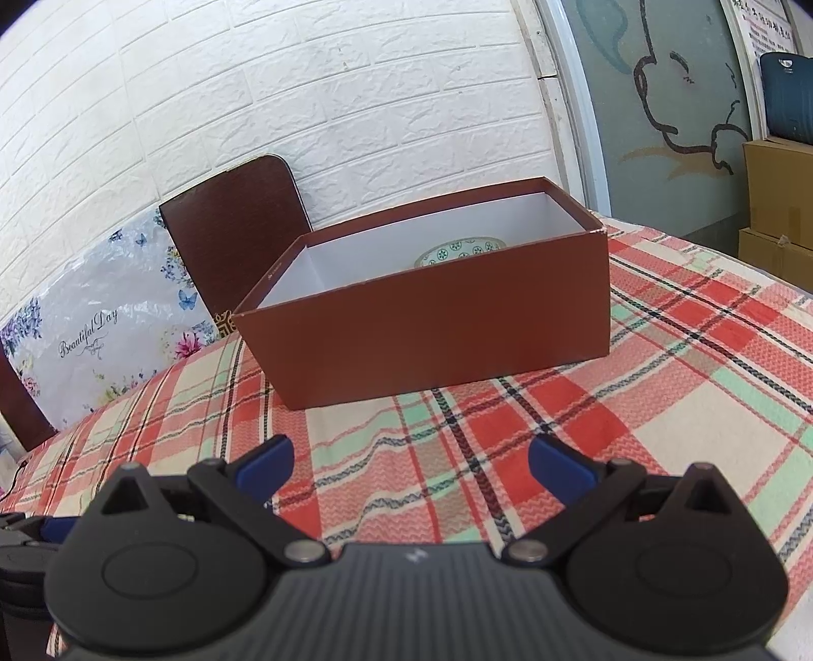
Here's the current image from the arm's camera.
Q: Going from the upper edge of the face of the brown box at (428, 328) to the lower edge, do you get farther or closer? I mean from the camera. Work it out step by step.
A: Normal (right, down, forward): [-0.07, 0.58, -0.81]
Result: farther
